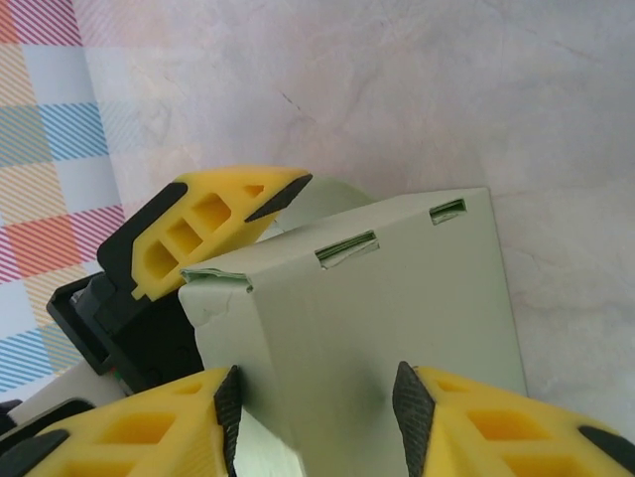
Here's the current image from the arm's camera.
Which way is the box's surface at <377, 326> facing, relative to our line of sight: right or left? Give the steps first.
Normal (right, down, forward): (0.59, -0.07, -0.81)
Result: Right

